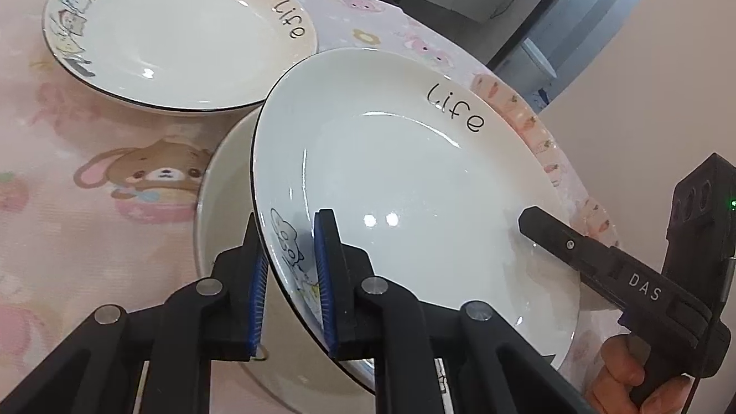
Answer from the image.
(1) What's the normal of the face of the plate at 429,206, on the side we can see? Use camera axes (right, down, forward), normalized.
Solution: [0.49, -0.36, -0.79]
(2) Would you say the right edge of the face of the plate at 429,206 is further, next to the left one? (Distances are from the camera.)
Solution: Yes
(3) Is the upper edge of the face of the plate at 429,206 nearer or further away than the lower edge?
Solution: Further away
